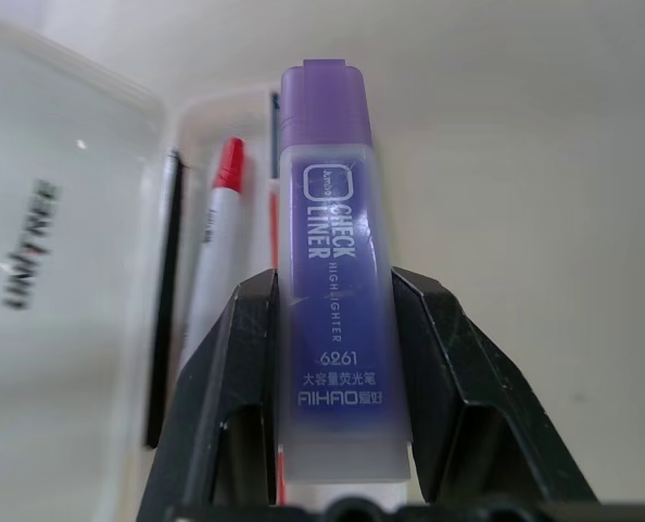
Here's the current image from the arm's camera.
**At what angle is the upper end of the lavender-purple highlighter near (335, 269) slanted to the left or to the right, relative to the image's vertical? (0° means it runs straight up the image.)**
3° to the left.

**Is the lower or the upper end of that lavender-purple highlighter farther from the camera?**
The upper end.

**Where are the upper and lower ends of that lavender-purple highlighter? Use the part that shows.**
(322, 58) and (347, 484)

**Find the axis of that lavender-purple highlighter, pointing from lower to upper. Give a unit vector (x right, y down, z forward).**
x=-0.04, y=-0.90, z=0.44

